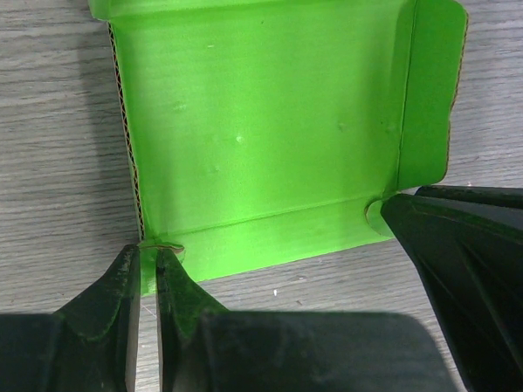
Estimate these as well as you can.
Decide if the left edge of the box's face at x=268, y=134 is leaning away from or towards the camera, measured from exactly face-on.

towards

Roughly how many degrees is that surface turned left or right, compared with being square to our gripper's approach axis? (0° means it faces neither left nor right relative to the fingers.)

right by 13°

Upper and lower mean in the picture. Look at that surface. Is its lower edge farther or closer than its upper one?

farther

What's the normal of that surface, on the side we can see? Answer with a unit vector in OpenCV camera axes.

[0.44, 0.28, -0.85]

